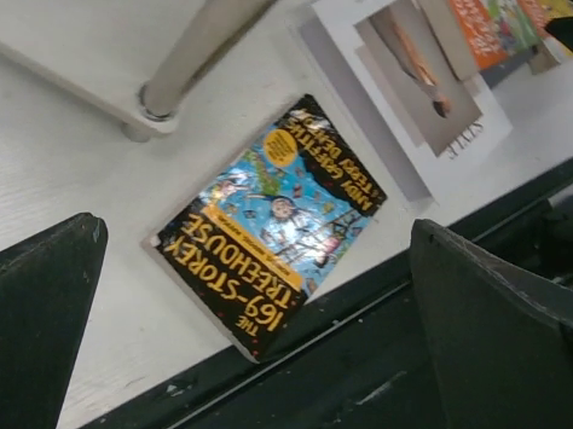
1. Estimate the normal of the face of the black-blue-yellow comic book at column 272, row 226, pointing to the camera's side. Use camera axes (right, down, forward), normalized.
x=0.51, y=-0.10, z=-0.85
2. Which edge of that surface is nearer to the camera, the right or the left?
the left edge
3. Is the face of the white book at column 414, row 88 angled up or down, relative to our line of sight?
up
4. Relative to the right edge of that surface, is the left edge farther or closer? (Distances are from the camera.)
closer
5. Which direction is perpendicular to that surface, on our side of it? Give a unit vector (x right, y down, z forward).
x=0.49, y=-0.14, z=-0.86
